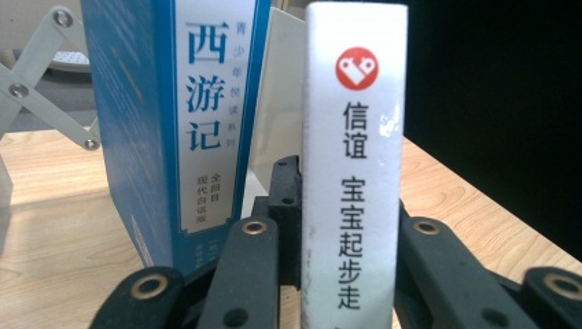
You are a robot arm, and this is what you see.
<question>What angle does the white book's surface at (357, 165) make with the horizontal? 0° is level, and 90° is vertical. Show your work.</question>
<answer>Normal (right, down, forward): x=-0.05, y=0.17, z=-0.98
Up: x=0.21, y=-0.79, z=-0.58
Result: 65 degrees</answer>
